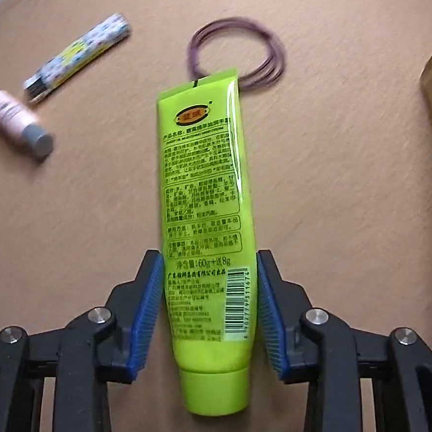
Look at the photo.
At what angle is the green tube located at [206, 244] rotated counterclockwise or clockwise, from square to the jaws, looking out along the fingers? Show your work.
Ends: upper [198, 71]; lower [215, 415]
Axis, lower to upper (right, down, forward): [-0.05, -0.98, 0.20]
Fingers: [-0.03, -0.37, 0.93]
Result: 3 degrees counterclockwise.
